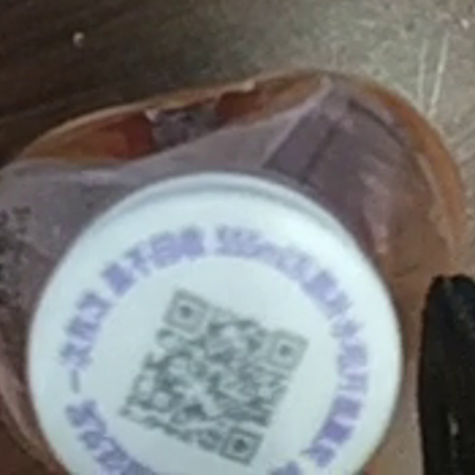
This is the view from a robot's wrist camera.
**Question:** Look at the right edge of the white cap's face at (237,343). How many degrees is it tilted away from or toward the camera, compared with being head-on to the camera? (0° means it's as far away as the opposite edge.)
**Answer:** 7° away

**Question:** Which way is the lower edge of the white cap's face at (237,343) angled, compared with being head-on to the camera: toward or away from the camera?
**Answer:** away

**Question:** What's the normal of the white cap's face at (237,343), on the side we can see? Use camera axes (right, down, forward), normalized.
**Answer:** [0.13, 0.13, -0.98]

